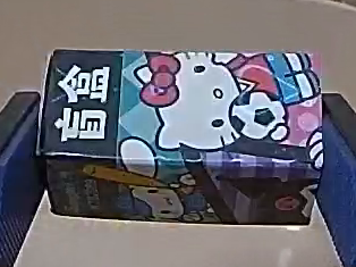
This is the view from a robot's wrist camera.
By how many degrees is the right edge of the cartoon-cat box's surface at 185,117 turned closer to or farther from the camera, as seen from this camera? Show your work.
Normal (right, down, forward): (0.01, -0.57, -0.82)
Result: farther by 1 deg
